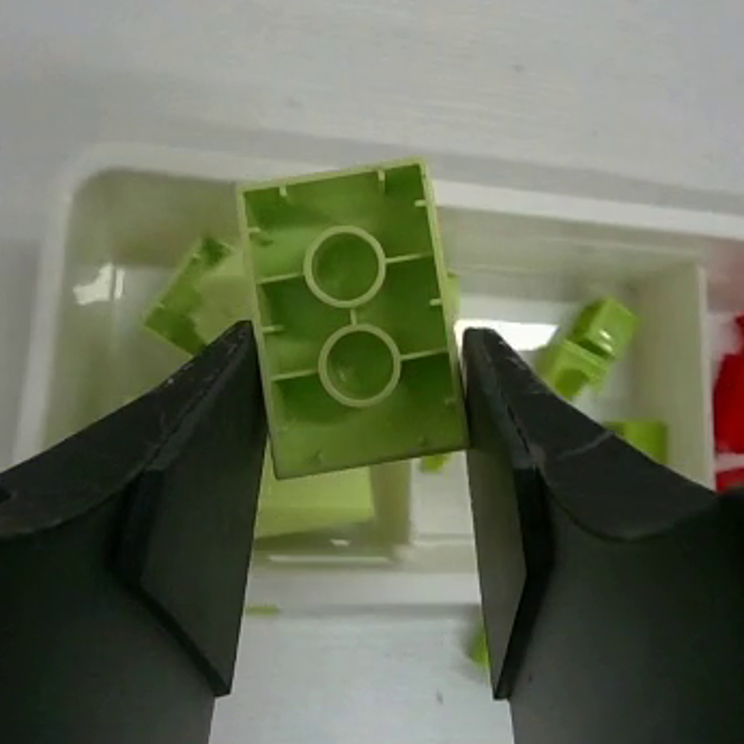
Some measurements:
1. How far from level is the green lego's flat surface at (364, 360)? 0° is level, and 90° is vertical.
15°.
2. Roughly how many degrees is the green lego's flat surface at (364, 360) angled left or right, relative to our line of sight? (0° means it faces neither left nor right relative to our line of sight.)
2° left.
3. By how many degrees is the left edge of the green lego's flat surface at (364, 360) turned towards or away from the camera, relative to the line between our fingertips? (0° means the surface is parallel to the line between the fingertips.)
2° towards the camera.
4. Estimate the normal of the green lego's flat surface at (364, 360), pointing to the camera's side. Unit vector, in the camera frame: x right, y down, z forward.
[-0.02, 0.03, -1.00]
